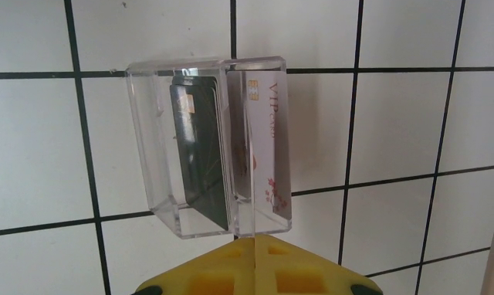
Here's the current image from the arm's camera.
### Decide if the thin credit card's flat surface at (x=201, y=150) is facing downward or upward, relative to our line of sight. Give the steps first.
Normal (right, down, forward): x=-0.78, y=0.24, z=-0.58
Result: down

